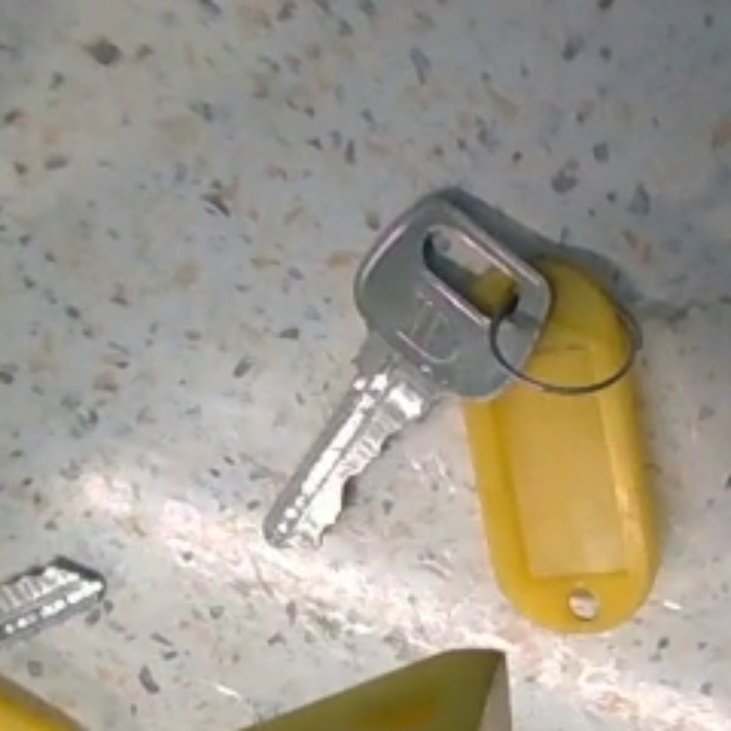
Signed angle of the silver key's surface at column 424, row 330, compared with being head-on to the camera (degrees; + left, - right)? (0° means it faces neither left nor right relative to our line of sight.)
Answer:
24
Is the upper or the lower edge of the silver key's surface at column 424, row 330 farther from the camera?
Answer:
Lower.
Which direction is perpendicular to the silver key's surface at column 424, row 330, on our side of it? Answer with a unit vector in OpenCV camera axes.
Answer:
(-0.44, 0.20, -0.87)
